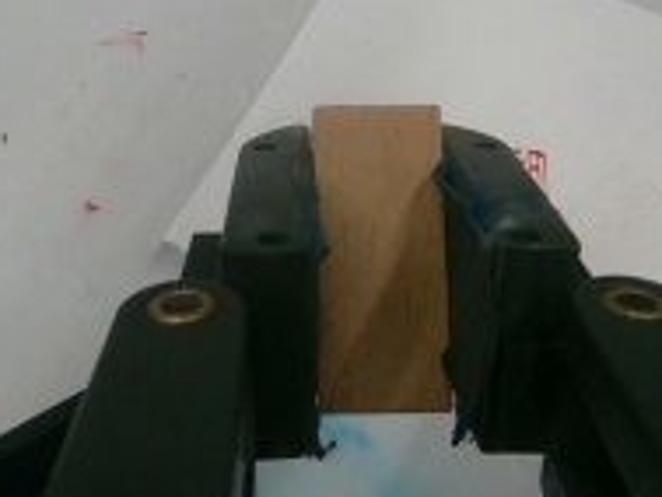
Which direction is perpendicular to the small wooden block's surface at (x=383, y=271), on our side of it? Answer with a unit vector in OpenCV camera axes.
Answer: x=0.03, y=-0.01, z=-1.00
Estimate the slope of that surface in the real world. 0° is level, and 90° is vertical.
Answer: 16 degrees
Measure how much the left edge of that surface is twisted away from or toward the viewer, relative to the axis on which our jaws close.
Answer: 1 degree toward
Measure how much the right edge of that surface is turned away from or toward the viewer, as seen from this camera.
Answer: 5 degrees away
